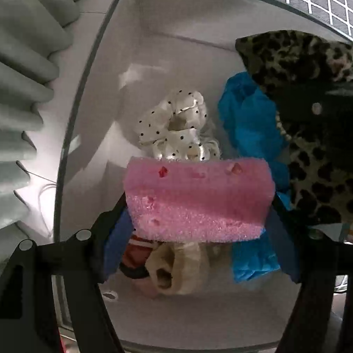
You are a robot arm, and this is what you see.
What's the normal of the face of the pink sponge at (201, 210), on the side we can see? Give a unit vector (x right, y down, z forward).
(-0.09, 0.54, -0.84)
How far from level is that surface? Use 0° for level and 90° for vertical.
27 degrees
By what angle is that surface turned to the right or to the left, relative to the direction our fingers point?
0 degrees
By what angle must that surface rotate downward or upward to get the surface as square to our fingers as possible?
turn it 7 degrees up
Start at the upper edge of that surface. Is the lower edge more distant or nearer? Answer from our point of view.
more distant
